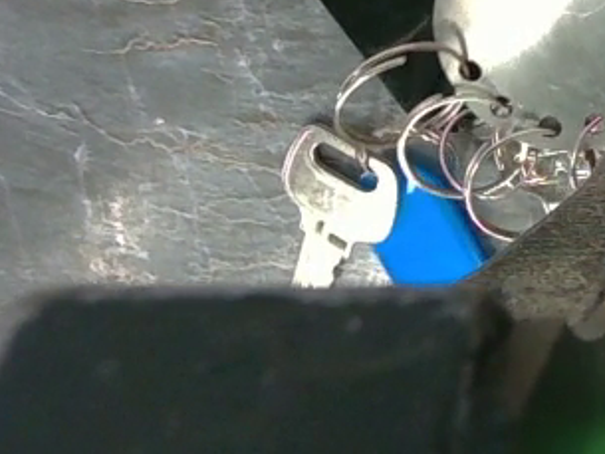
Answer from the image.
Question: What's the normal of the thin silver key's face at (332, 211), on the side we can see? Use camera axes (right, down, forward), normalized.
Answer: [-0.52, 0.50, -0.69]

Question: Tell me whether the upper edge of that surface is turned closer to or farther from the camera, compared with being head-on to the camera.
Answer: Closer.

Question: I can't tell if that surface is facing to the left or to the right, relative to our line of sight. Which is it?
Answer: Left.

